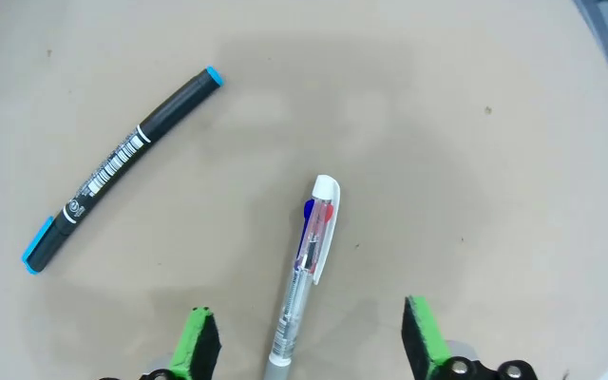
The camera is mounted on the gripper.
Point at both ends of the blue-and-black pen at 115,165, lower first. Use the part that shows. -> 28,270 and 217,73
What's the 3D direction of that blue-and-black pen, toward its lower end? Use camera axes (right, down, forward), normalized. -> (-0.80, 0.60, 0.06)
